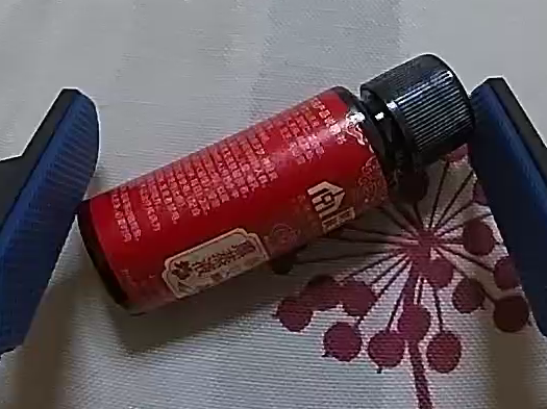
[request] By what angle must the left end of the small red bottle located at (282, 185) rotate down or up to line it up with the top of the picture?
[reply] Turn it 27 degrees up.
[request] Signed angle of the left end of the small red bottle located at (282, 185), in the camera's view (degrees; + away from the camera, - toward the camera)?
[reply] -7
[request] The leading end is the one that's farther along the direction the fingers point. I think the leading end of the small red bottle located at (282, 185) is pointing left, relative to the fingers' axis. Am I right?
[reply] Nope.
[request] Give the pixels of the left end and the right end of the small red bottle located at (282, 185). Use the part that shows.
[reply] (96, 270) and (462, 85)
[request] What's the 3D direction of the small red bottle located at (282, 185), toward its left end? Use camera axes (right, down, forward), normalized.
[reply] x=-0.88, y=0.46, z=-0.08
